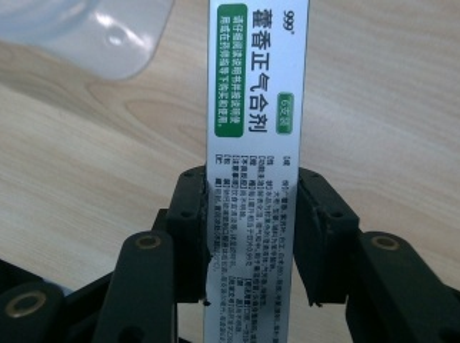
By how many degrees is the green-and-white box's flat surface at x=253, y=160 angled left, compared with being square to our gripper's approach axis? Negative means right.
3
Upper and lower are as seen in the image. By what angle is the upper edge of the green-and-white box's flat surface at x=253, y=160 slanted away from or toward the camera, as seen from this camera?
toward the camera by 5°
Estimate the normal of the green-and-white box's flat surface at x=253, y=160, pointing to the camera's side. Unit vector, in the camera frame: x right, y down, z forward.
[-0.02, 0.12, -0.99]
